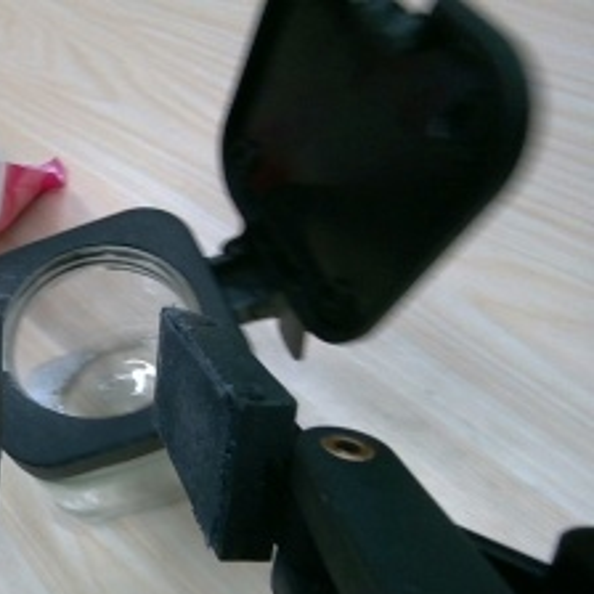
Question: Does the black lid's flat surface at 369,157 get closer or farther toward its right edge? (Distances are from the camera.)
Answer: closer

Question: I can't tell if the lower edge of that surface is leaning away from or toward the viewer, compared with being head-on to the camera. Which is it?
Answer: away from the viewer

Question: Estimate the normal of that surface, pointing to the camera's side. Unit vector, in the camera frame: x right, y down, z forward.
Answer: x=-0.85, y=0.18, z=-0.50

